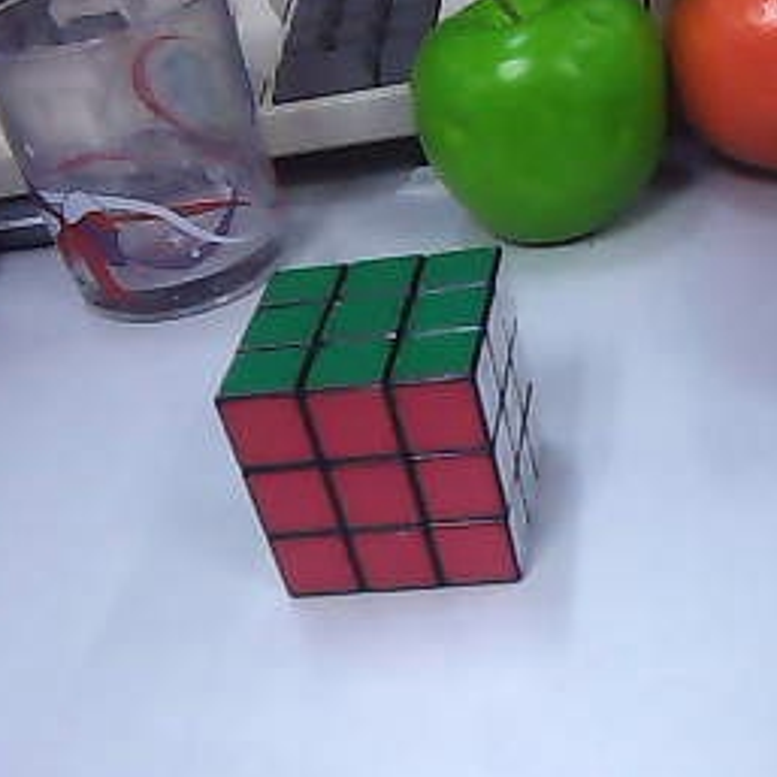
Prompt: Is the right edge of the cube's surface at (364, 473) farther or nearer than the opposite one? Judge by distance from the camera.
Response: Nearer

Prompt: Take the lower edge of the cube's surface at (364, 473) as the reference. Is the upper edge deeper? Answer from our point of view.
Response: No

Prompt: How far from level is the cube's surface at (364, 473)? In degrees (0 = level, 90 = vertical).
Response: 90°

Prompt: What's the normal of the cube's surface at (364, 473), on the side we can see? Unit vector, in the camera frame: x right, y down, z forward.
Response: [-0.17, 0.55, -0.82]

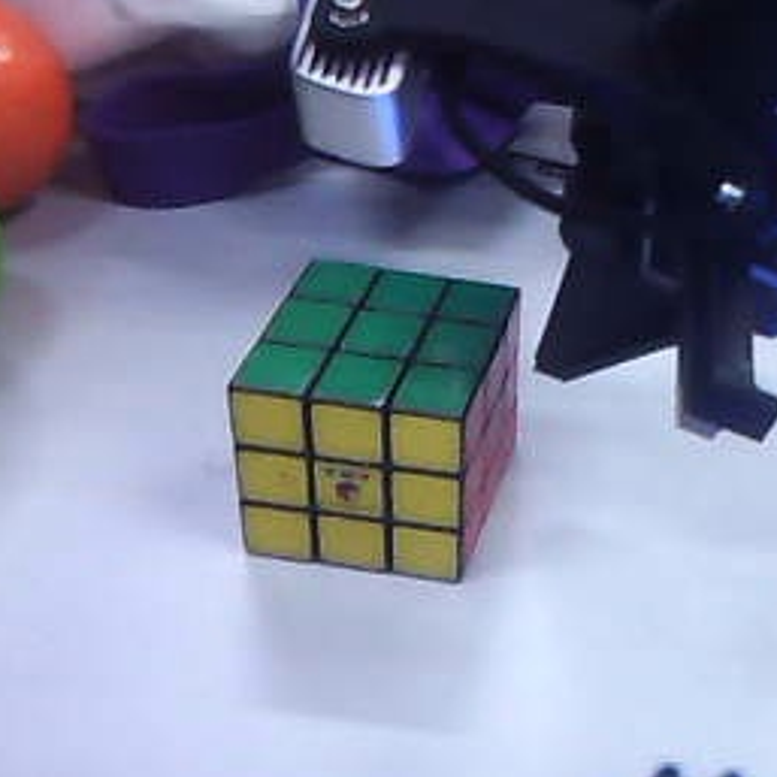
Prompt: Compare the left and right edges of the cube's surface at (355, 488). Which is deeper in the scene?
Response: Left

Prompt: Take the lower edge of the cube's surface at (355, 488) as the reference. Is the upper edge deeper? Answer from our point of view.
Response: No

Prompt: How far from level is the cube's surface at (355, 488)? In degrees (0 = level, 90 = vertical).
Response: 88°

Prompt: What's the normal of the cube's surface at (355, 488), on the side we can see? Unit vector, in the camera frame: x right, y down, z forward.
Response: [-0.28, 0.60, -0.75]

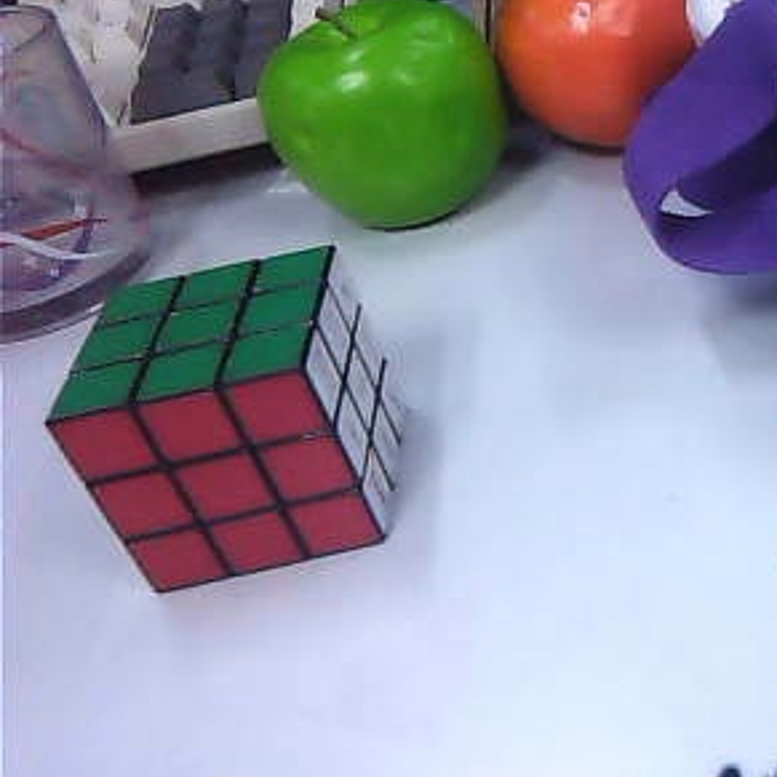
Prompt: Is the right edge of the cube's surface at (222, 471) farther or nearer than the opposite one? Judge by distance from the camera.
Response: Nearer

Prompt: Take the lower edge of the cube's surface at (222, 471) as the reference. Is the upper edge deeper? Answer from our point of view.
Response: No

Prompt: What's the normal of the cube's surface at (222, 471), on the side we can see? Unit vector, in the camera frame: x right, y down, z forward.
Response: [-0.08, 0.59, -0.81]

